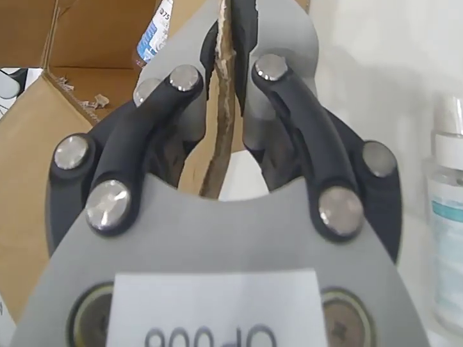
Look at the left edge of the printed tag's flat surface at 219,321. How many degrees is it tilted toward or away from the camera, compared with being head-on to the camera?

away by 2°

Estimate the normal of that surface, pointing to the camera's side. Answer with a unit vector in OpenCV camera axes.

(-0.01, -0.43, -0.90)

